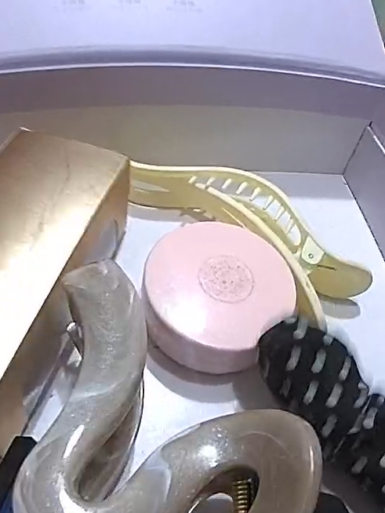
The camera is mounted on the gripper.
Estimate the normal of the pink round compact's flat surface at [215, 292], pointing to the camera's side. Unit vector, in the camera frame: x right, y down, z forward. x=0.17, y=-0.59, z=-0.79
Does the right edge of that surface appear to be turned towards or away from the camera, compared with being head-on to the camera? Away
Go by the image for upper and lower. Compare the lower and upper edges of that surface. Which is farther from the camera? Upper
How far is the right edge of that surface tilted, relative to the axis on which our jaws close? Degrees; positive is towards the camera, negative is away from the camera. -4
